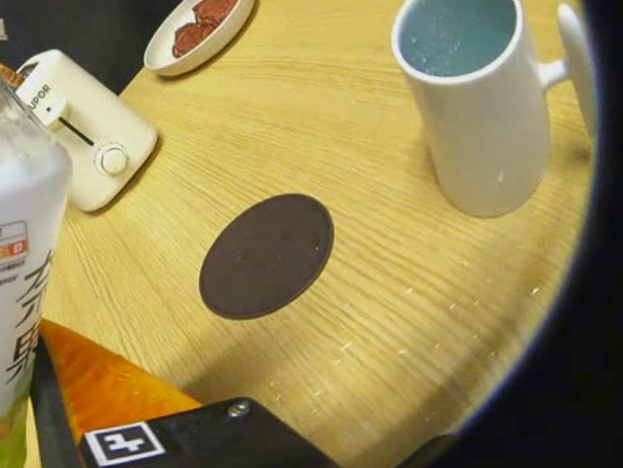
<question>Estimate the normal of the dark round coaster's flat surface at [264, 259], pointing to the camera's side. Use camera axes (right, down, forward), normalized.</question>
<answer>[-0.42, -0.52, -0.75]</answer>
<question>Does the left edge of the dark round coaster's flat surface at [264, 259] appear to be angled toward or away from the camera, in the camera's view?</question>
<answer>Away.</answer>
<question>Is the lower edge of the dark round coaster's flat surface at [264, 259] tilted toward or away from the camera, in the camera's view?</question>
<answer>Toward.</answer>
